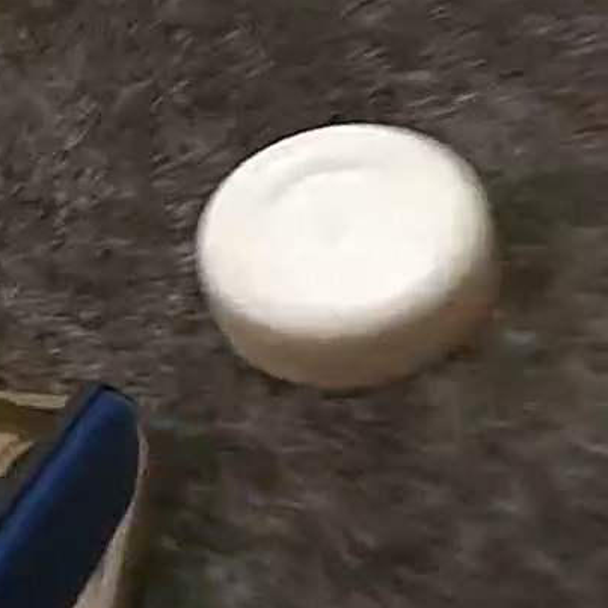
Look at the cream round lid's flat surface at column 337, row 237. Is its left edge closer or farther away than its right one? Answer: farther away
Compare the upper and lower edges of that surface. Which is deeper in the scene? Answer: upper
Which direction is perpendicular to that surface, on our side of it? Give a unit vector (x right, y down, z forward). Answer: x=-0.22, y=-0.57, z=-0.80
